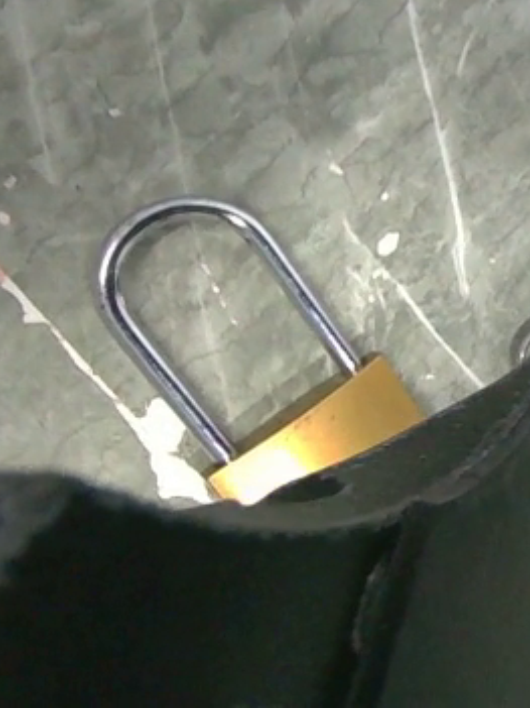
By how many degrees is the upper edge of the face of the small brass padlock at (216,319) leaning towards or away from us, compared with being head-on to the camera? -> 3 degrees towards us.
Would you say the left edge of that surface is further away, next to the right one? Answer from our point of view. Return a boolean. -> False
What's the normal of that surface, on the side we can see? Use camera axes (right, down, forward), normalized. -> [0.30, 0.08, -0.95]
